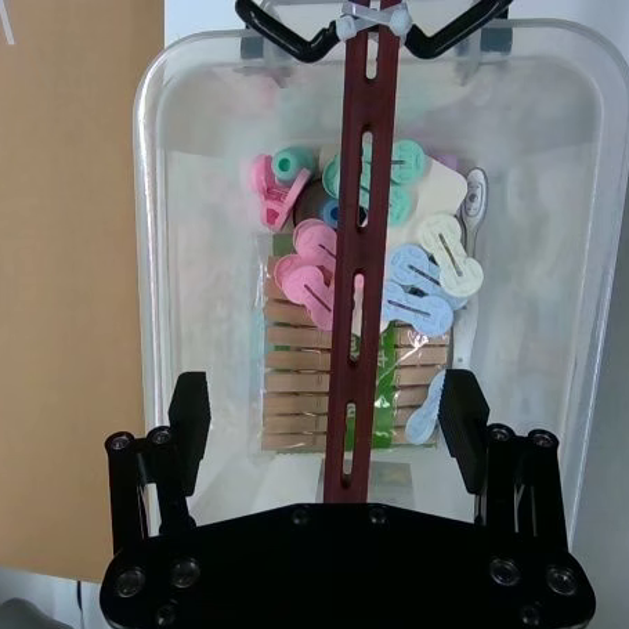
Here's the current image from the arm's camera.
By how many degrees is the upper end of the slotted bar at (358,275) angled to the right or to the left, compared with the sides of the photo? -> 4 deg right
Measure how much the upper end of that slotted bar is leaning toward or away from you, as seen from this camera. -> 12 deg toward
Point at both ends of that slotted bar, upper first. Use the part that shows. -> (375,26) and (343,502)
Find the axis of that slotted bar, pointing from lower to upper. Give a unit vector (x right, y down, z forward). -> (0.04, -0.97, -0.25)
